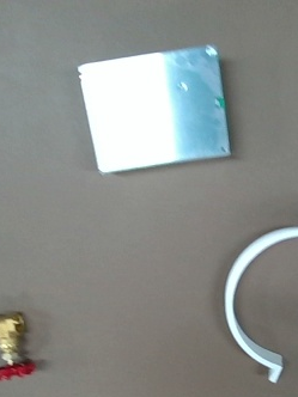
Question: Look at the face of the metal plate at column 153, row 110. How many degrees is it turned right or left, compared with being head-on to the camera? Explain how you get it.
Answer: Normal (right, down, forward): x=-0.13, y=0.12, z=-0.98
Result: left by 7°

